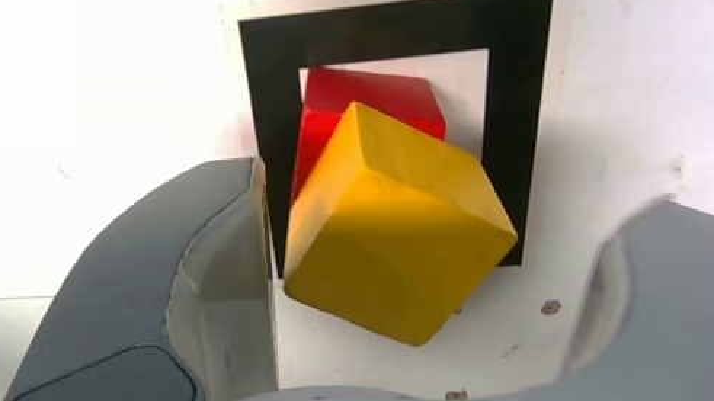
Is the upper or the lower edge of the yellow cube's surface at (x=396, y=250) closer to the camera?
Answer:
upper
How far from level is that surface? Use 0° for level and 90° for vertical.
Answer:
1°
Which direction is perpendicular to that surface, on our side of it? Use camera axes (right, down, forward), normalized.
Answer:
(0.04, 0.51, -0.86)
